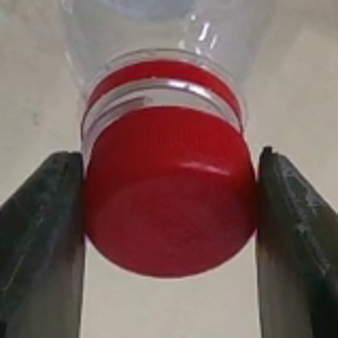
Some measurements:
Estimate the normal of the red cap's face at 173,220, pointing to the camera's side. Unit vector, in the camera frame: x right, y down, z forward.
(0.07, 0.70, -0.71)
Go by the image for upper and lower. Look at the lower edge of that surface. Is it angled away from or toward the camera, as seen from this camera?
Away from the camera
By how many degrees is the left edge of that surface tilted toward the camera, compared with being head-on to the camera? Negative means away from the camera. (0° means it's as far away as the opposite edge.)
6
